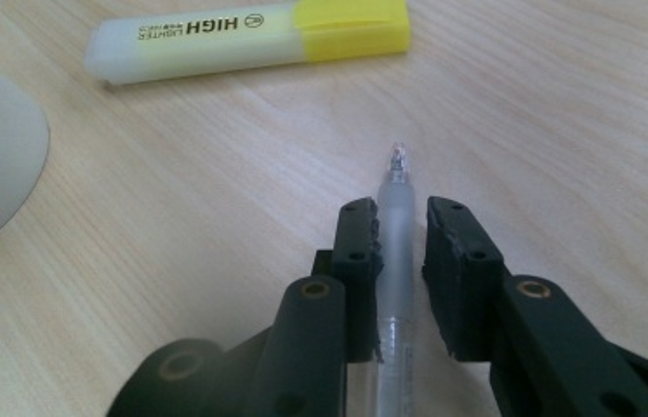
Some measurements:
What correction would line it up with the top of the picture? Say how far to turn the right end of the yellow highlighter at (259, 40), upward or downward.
turn it down by 4 degrees
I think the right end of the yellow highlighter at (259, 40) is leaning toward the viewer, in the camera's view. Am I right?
yes
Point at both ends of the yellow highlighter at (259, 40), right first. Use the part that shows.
(410, 31) and (80, 52)
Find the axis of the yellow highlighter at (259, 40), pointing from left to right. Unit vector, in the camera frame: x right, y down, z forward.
[0.99, -0.06, -0.12]
